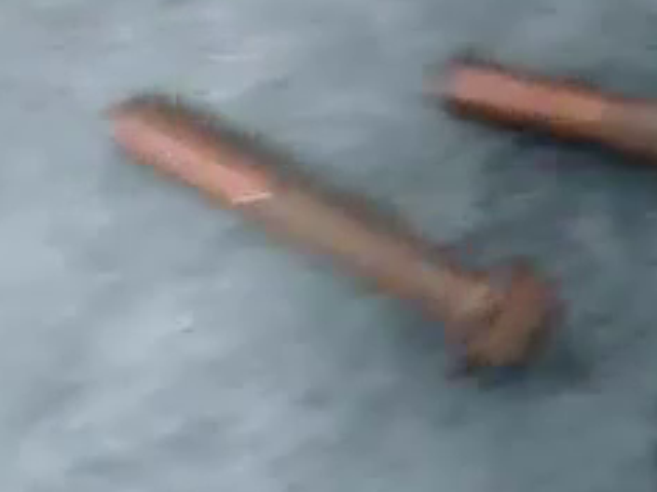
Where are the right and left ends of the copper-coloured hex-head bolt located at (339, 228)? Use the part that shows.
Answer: (541, 342) and (116, 104)
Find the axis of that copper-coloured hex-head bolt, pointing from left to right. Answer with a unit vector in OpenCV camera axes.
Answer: x=0.80, y=0.45, z=-0.38
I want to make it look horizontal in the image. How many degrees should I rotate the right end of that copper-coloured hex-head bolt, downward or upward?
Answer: Turn it 29 degrees up
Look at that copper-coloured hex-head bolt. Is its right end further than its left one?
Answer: No
